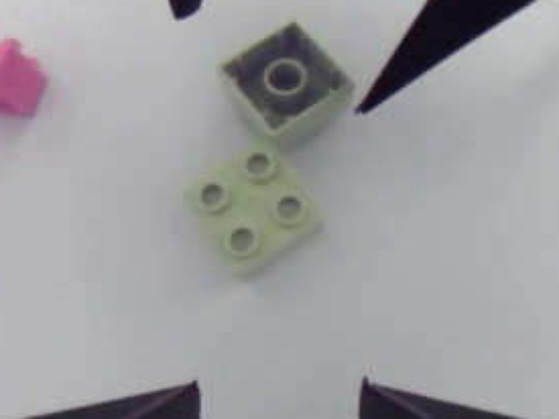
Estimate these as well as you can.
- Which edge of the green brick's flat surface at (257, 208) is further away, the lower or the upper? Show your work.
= Normal (right, down, forward): x=-0.05, y=-0.22, z=-0.97
Result: Upper
